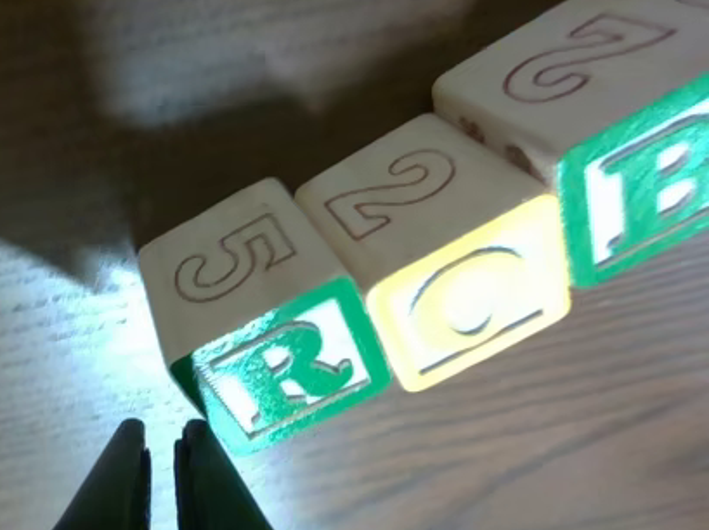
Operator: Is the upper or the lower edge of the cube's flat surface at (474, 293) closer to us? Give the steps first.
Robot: Normal (right, down, forward): [0.42, 0.49, -0.76]
Result: The upper edge.
